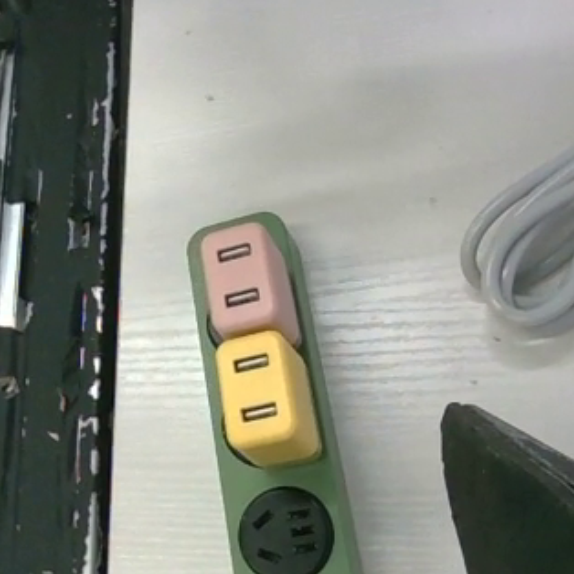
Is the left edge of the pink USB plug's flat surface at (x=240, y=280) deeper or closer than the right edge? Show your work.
Normal (right, down, forward): x=-0.22, y=-0.32, z=-0.92
Result: deeper

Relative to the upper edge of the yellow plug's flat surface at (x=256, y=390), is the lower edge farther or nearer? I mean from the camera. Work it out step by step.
Normal (right, down, forward): x=-0.24, y=-0.37, z=-0.90
Result: nearer

